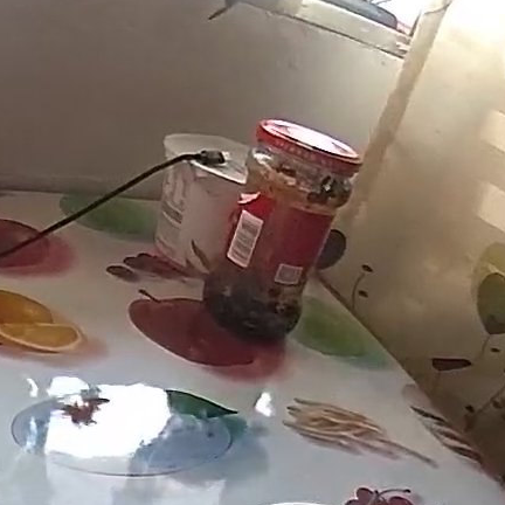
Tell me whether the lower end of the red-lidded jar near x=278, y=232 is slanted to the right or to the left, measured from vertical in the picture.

left

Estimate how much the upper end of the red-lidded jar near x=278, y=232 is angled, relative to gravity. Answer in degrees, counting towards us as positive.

-1

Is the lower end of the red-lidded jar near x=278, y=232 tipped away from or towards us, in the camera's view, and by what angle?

17 degrees away

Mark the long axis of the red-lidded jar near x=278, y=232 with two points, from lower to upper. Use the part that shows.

x=243, y=335 and x=312, y=129

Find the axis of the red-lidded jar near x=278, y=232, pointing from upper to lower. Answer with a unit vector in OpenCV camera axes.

x=-0.30, y=0.90, z=0.32

